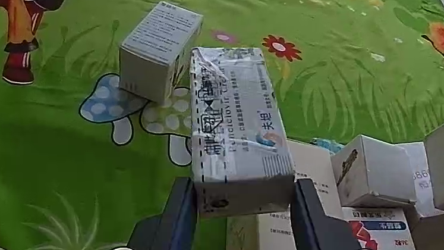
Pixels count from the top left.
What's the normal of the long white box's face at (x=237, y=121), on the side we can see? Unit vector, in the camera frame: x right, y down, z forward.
[-0.01, -0.67, -0.74]
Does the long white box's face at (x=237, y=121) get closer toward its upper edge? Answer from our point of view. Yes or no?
No.
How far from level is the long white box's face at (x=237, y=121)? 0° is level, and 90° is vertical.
16 degrees.
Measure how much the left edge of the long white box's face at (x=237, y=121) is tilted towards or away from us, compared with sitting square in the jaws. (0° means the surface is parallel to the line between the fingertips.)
Towards us by 1 degree.
